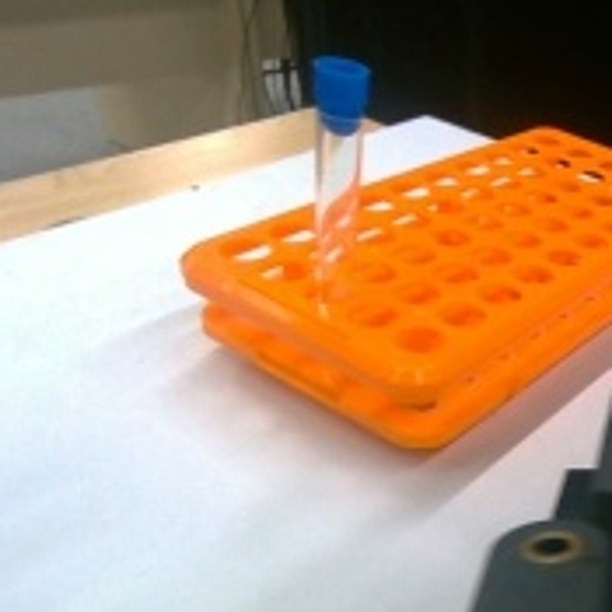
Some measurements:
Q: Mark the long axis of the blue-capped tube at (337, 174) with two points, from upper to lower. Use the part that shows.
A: (343, 58) and (331, 282)
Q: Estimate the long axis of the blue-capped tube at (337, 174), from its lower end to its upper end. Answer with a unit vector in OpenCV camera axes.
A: [0.04, -0.82, -0.57]
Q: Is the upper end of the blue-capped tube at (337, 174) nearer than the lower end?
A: yes
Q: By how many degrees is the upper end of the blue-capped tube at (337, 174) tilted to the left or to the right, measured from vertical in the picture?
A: to the right by 3°
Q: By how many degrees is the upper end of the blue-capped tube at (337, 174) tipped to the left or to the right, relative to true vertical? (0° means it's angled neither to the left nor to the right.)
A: to the right by 7°
